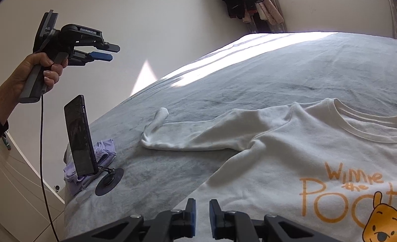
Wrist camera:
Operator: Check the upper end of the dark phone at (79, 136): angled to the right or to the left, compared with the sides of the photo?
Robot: left
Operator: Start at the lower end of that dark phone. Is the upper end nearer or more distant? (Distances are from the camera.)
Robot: more distant
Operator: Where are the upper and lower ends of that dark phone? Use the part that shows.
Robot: (72, 96) and (89, 175)
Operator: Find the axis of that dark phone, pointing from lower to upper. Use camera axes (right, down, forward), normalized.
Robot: x=-0.24, y=-0.97, z=0.07
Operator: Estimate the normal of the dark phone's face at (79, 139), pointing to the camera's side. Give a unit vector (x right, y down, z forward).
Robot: x=-0.30, y=0.00, z=-0.95
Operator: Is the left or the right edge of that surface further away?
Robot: left
